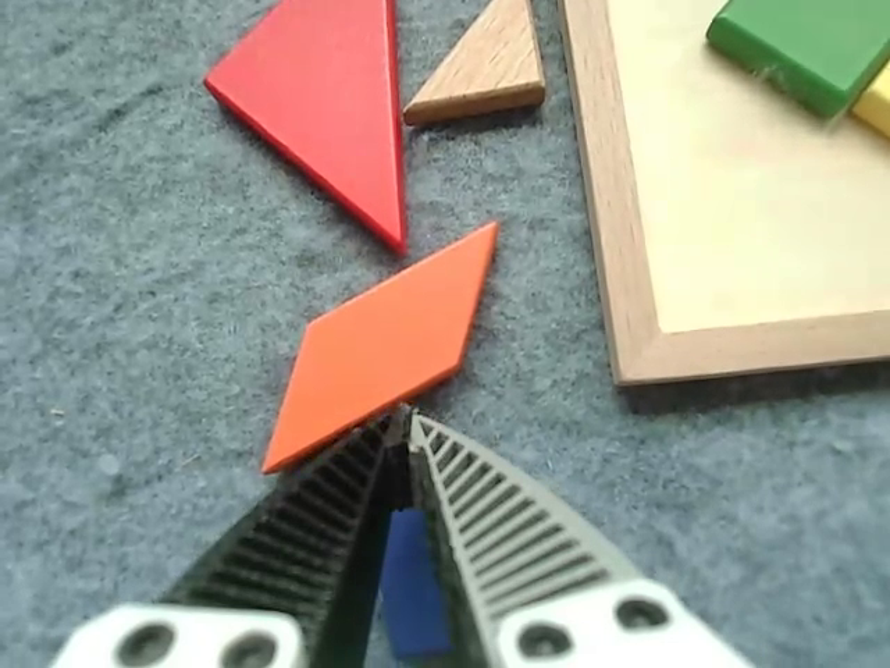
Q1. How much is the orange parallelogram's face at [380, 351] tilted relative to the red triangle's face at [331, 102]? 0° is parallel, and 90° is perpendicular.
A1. 1 deg

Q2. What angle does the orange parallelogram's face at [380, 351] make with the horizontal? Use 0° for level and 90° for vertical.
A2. 2 deg

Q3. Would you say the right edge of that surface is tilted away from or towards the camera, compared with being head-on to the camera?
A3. towards

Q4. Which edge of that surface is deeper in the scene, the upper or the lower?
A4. the upper edge

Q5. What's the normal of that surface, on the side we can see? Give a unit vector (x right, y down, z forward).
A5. [-0.11, -0.22, -0.97]

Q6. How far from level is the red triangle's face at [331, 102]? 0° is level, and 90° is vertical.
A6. 2 deg

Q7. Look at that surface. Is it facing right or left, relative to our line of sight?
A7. left

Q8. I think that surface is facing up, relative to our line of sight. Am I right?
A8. yes

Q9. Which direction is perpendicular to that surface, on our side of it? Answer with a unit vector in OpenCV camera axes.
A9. [-0.10, -0.22, -0.97]

